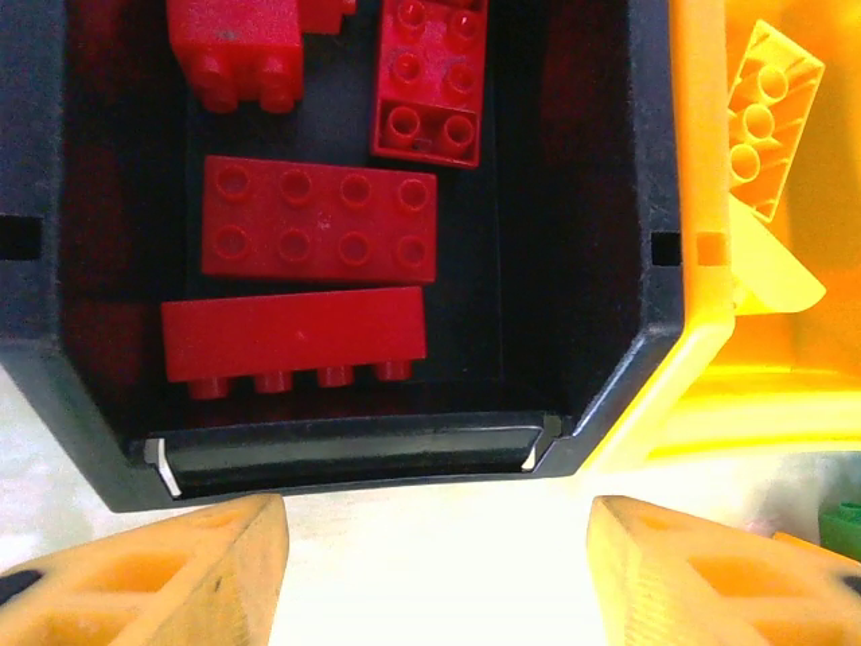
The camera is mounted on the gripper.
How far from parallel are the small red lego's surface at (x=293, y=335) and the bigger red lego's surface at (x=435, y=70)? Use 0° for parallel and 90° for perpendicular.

2°

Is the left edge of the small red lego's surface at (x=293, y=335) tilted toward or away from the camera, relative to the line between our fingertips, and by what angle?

15° toward

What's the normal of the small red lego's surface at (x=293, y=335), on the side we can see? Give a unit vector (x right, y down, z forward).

[0.24, -0.02, -0.97]

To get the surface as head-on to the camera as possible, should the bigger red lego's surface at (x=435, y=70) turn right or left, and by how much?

turn it 14° left

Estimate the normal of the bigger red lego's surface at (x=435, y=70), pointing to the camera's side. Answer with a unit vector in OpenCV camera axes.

[0.21, -0.03, -0.98]

